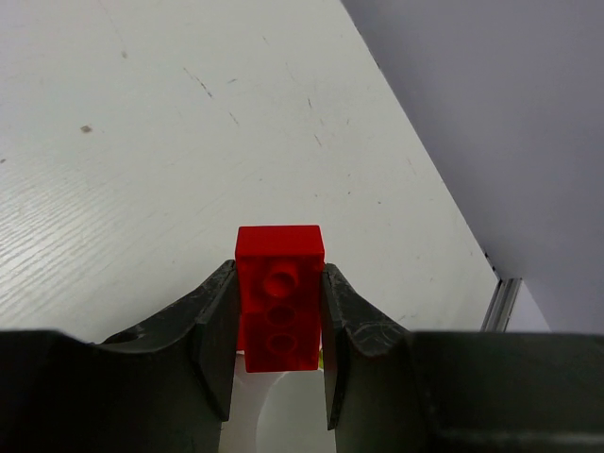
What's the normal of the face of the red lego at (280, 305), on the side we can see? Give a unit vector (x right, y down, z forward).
x=0.08, y=0.46, z=-0.88
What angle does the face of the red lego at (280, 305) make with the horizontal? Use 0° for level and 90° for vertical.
52 degrees
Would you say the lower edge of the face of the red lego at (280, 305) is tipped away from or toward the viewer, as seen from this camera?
away
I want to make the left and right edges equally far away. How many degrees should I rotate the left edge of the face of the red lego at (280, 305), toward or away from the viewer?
turn it 2 degrees away from the viewer
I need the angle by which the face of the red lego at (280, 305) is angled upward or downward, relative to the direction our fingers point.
22 degrees up
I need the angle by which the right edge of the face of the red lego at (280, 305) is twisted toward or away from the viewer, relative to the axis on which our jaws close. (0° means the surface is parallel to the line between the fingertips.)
4 degrees away
